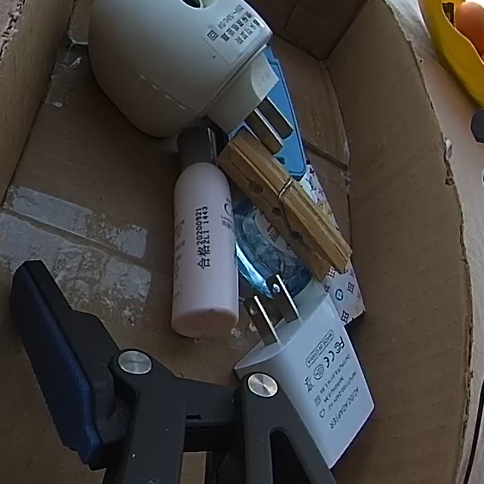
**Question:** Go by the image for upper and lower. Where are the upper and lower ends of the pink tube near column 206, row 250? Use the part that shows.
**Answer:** column 198, row 162 and column 206, row 339

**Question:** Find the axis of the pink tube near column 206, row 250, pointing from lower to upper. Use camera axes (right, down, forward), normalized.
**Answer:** (-0.12, -0.85, 0.52)

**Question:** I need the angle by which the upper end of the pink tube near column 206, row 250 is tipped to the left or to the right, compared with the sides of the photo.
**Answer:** 3 deg left.

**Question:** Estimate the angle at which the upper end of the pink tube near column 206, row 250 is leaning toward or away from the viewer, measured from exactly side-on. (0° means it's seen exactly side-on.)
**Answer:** 32 deg away.

